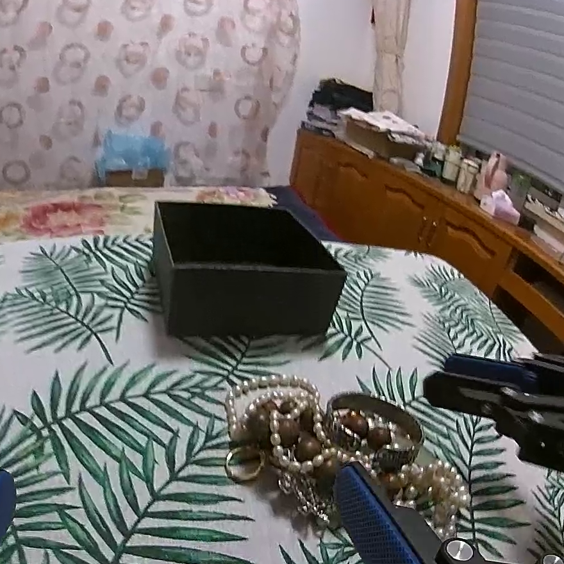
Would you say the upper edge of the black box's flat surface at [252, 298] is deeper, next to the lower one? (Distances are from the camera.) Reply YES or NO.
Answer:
NO
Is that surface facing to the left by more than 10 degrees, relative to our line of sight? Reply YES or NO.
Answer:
NO
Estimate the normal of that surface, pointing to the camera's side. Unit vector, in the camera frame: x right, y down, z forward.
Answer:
(0.33, 0.53, -0.78)
